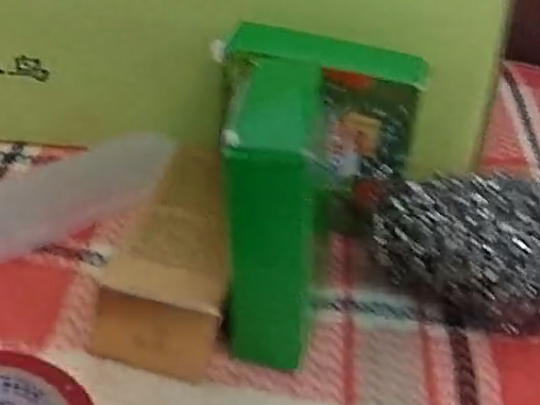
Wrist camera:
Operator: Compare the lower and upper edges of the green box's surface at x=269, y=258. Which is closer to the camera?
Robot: Upper
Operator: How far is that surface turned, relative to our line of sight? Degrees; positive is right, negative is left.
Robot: -4
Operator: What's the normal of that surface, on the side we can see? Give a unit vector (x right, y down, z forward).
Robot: x=-0.05, y=0.45, z=-0.89
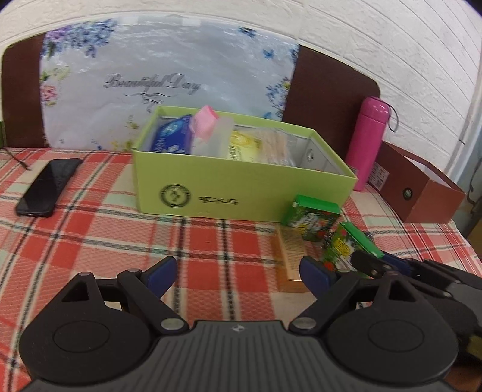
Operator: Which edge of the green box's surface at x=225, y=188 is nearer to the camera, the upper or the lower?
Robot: Upper
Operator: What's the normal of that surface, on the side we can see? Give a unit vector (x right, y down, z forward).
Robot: x=0.13, y=0.65, z=-0.75
